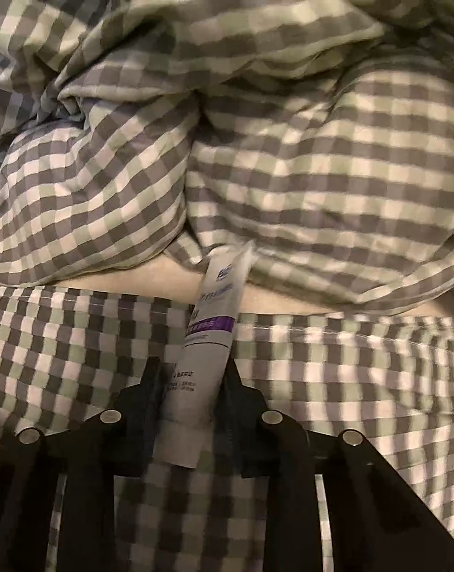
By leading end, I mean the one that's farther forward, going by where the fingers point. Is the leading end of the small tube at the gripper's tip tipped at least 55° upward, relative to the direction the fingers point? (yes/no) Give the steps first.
Ends: upper (234, 237); lower (173, 464)
Axis, lower to upper (right, down, forward): x=0.19, y=-0.79, z=0.58
Fingers: x=-0.13, y=-0.22, z=0.97
Result: No
